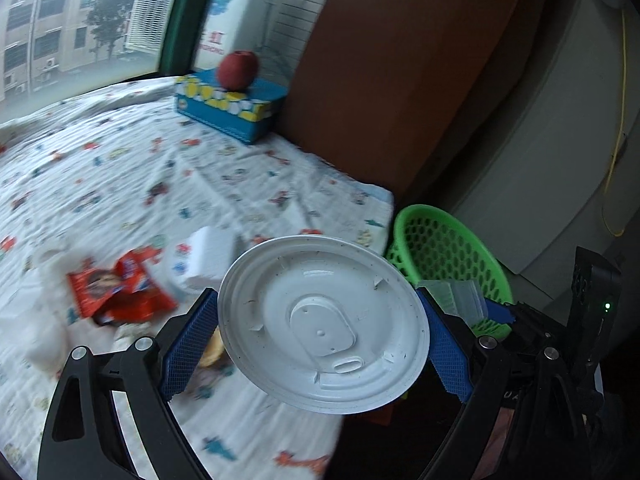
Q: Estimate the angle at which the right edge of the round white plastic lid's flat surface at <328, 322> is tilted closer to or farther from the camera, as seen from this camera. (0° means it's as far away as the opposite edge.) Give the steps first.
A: Normal (right, down, forward): [-0.09, -0.16, -0.98]
Result: closer to the camera by 3°
